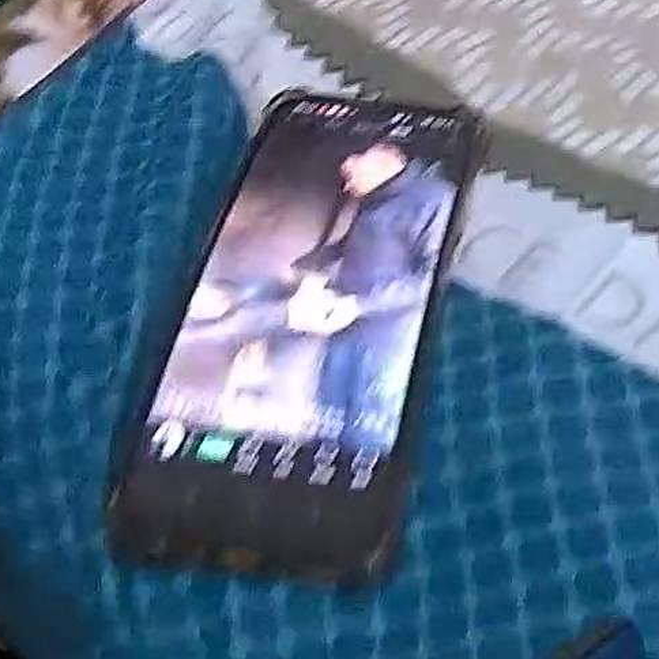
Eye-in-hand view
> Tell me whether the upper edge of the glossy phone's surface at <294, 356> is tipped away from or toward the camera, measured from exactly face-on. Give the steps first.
Normal (right, down, forward): (-0.09, -0.61, -0.79)
Result: away from the camera
